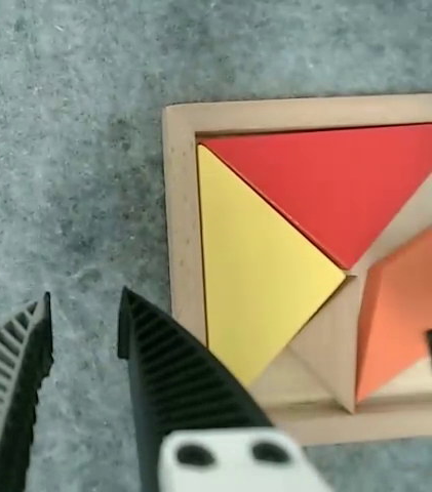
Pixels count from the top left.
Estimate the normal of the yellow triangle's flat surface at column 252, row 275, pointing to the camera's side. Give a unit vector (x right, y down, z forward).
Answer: (0.28, -0.03, -0.96)
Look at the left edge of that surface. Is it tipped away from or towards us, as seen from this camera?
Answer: towards
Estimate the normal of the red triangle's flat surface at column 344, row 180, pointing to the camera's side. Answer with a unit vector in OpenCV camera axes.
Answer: (0.27, -0.02, -0.96)
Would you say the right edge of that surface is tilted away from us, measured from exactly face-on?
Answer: yep
